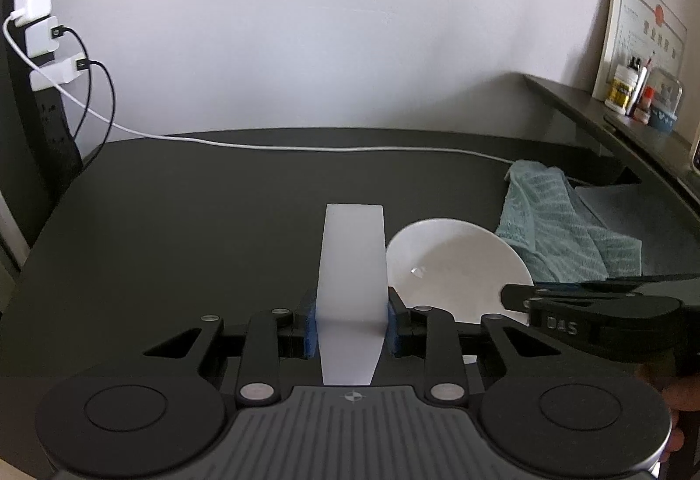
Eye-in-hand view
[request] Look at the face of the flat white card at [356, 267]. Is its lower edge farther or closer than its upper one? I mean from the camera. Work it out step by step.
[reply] Normal (right, down, forward): (0.04, -0.61, -0.79)
Result: closer
